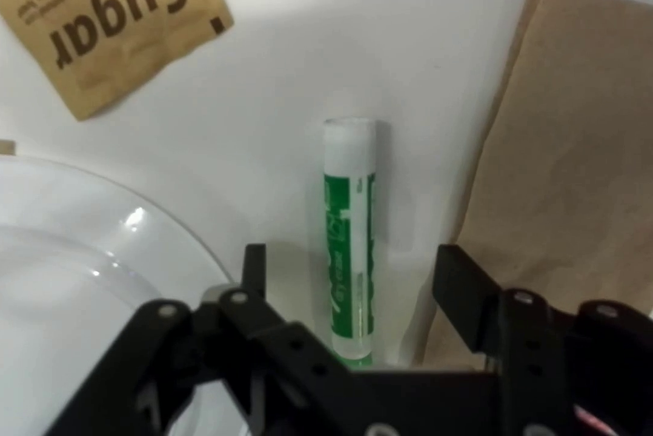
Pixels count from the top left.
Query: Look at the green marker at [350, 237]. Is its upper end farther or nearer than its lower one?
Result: nearer
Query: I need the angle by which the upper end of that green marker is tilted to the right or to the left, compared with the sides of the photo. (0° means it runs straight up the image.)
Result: to the left by 2 degrees
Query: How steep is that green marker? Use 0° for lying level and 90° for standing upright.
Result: 1 degree
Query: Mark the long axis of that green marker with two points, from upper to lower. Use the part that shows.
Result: [346, 117] and [353, 360]
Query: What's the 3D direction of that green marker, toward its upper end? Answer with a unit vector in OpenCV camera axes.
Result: x=-0.04, y=-0.95, z=-0.31
